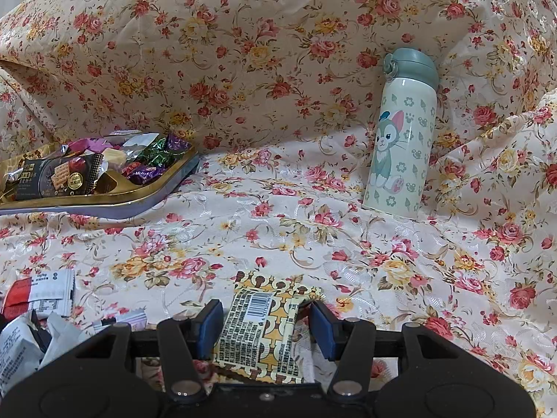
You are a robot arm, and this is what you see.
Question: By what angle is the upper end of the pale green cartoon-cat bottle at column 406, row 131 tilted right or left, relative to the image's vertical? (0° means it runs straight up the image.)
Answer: 9° right.

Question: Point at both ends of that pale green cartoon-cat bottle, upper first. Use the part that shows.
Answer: column 414, row 48 and column 389, row 214

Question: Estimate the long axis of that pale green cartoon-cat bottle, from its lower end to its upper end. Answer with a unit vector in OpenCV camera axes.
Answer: x=0.18, y=-0.97, z=-0.16

